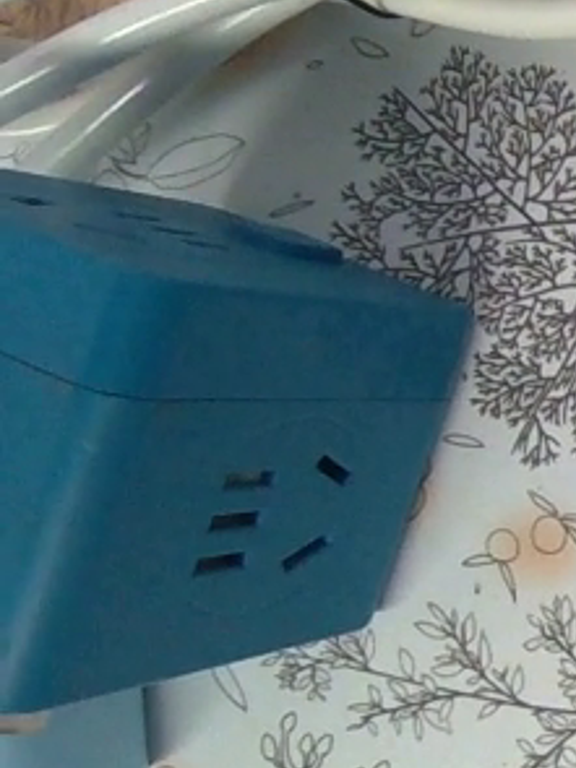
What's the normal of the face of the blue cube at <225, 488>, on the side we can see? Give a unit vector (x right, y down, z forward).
(0.67, 0.32, -0.67)

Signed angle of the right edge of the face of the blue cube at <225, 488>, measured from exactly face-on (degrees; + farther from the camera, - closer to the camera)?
44

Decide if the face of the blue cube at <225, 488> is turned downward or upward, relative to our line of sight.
Down

